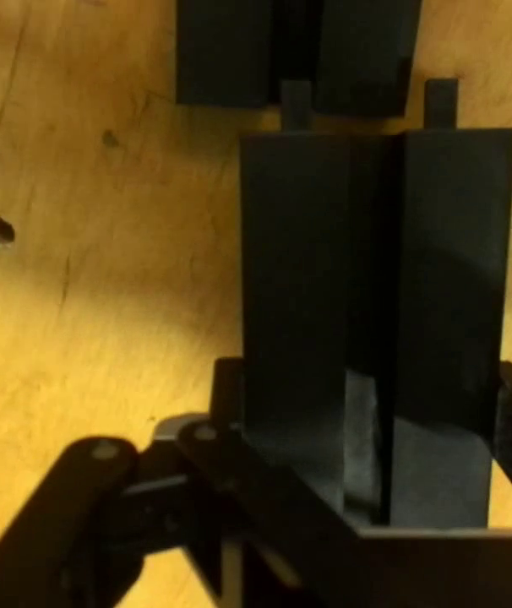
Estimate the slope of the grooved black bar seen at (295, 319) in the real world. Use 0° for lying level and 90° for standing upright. 12 degrees.
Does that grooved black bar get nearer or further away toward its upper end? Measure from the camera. Nearer.
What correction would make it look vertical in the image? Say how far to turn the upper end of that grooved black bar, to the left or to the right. Turn it right by 1 degree.
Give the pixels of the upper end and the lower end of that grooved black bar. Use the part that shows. (294, 132) and (297, 508)
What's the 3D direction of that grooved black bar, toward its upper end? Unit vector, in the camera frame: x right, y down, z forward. (-0.02, -0.98, -0.21)
